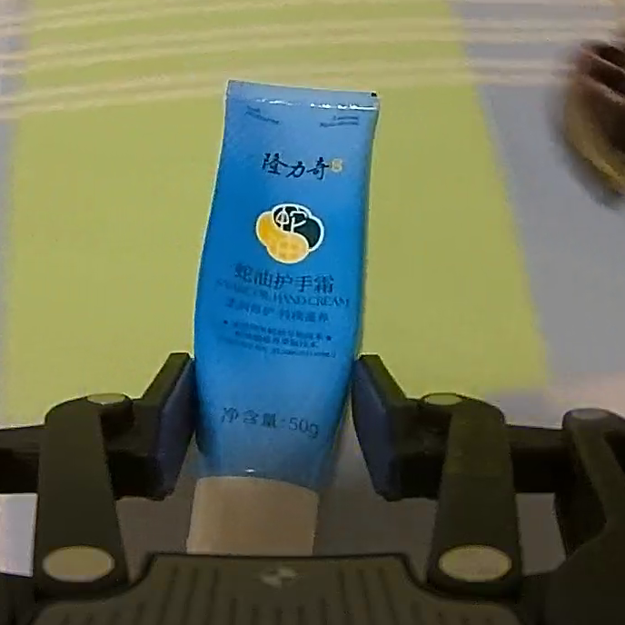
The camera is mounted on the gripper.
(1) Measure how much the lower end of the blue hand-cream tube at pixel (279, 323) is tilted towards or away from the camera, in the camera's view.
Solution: 9° towards the camera
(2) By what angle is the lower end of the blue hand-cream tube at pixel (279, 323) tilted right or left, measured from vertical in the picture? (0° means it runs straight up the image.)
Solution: 6° left
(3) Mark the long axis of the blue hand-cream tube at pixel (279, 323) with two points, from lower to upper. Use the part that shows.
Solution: (255, 559) and (302, 85)
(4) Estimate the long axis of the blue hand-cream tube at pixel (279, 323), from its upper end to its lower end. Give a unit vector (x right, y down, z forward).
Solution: x=-0.09, y=0.98, z=-0.15
